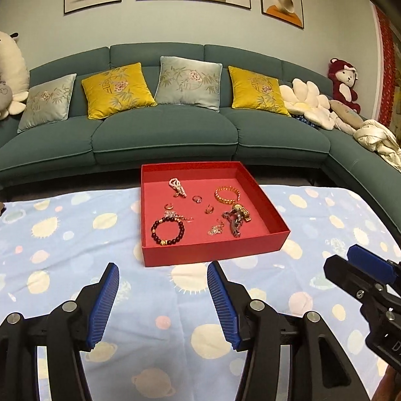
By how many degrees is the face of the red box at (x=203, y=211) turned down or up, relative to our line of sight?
up by 49°
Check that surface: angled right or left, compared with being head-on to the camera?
right
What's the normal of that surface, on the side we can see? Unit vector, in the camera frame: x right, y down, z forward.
x=0.10, y=-0.78, z=-0.61
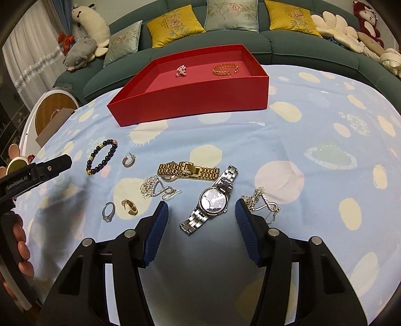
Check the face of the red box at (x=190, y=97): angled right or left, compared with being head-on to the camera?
left
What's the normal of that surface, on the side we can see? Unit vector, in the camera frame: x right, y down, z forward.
x=-0.09, y=0.82, z=-0.57
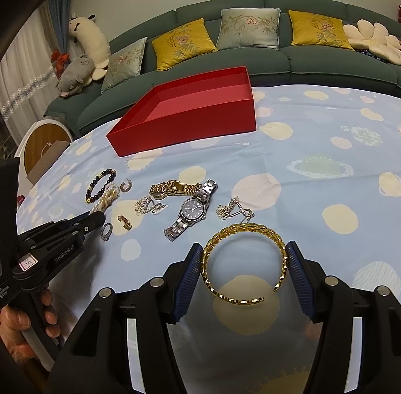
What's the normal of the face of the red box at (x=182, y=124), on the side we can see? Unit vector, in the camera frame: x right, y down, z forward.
x=-0.11, y=0.79, z=-0.60
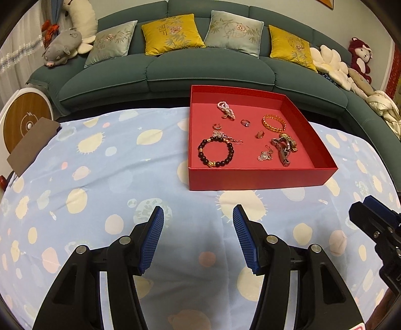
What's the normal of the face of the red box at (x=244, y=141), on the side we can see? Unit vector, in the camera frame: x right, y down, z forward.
x=0.03, y=-0.63, z=-0.78
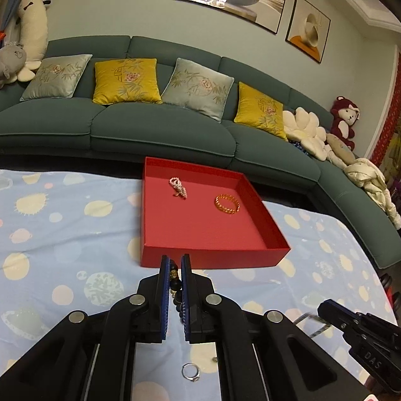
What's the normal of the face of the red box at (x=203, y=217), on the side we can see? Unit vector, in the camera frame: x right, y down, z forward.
x=0.30, y=-0.77, z=-0.56
